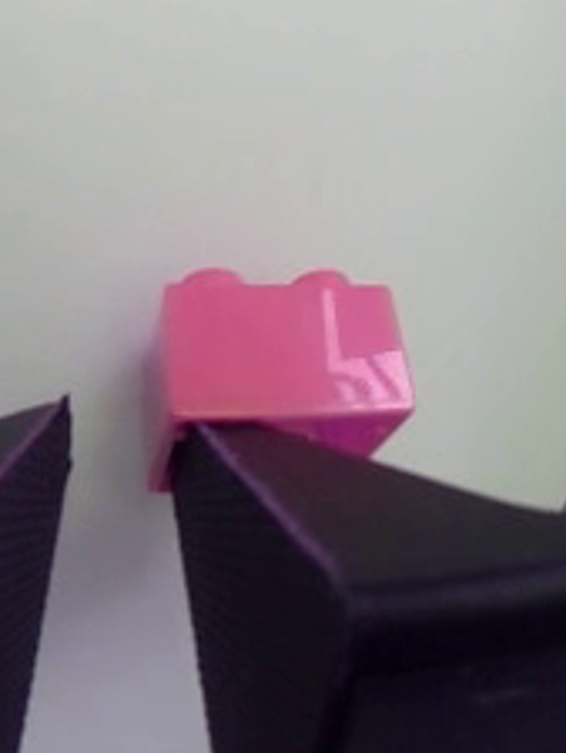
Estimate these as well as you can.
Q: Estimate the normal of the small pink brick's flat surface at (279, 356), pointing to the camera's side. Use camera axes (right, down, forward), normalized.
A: [0.27, -0.26, -0.93]
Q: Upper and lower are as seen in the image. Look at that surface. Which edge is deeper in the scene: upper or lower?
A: Upper.
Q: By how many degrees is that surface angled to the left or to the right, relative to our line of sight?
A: 16° right.
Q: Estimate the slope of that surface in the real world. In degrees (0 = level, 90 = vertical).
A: 39°.
